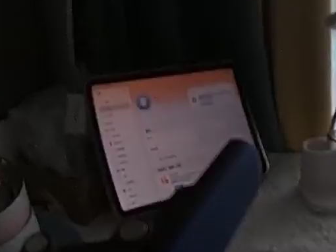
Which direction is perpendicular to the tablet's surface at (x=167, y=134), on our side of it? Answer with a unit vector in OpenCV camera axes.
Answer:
(0.31, -0.18, -0.94)
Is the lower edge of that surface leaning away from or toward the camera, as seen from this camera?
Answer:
Toward
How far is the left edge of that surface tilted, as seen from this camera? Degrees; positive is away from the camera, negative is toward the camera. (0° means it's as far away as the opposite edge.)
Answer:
-18
